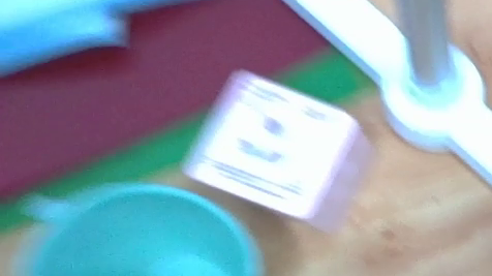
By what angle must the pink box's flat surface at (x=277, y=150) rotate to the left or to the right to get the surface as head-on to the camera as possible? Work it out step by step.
Normal (right, down, forward): [-0.31, -0.29, -0.91]
Result: Turn it 17° to the right
